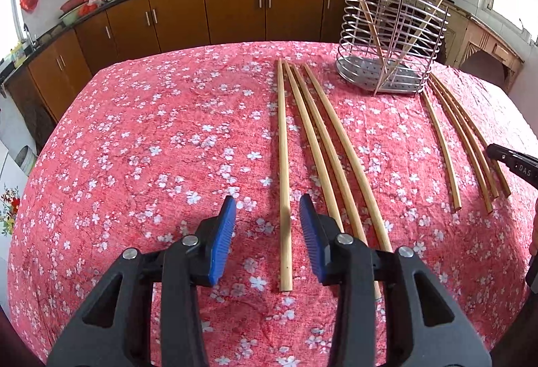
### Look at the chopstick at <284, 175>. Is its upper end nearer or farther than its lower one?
Farther

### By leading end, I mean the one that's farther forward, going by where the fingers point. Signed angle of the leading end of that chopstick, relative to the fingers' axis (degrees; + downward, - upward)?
-35

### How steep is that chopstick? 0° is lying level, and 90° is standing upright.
0 degrees

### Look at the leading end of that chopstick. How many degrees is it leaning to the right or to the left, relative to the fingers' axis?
To the right by 2 degrees

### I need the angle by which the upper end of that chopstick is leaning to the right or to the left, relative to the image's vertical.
To the left by 2 degrees

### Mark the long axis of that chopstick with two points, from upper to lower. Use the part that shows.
<279, 59> and <285, 291>

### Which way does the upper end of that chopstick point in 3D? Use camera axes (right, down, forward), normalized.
x=0.02, y=-0.87, z=0.50

